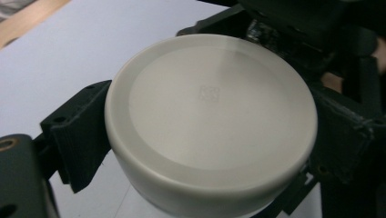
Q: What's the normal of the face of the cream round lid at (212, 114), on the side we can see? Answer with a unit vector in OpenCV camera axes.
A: (0.02, -0.55, -0.84)
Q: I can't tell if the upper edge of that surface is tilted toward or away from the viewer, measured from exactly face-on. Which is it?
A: away
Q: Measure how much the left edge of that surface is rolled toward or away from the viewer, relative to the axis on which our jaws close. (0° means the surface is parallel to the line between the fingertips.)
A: toward by 1°
